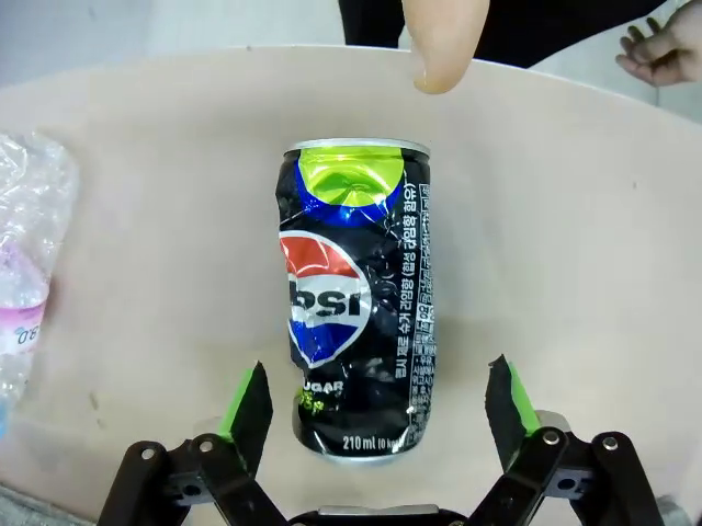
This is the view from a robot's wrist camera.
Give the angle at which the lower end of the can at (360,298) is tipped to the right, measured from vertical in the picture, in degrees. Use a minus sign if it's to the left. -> 3
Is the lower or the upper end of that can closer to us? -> Upper
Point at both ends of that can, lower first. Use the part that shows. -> (368,459) and (352,137)
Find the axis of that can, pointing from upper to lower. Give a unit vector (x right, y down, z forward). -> [0.05, 0.98, 0.16]
